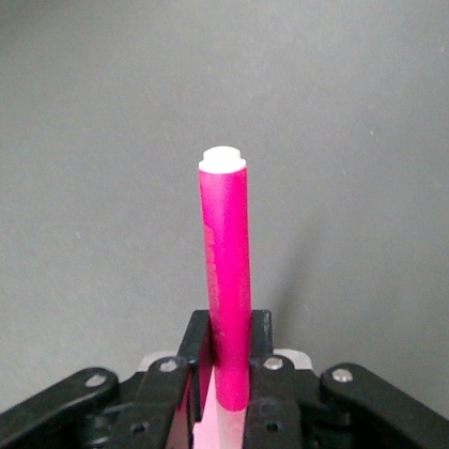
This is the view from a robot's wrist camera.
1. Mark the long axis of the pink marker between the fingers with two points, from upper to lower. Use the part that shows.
[221, 146] and [237, 411]
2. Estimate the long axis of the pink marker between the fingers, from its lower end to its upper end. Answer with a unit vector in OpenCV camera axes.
[-0.06, -0.90, -0.43]
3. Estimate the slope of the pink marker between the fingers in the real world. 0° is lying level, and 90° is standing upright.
44 degrees
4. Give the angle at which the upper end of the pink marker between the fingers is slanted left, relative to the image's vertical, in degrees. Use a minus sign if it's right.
3
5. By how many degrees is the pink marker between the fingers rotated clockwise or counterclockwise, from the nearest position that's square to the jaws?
0 degrees
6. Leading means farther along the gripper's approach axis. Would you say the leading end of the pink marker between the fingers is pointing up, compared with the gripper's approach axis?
no
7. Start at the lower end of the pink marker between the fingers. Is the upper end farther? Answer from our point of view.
no
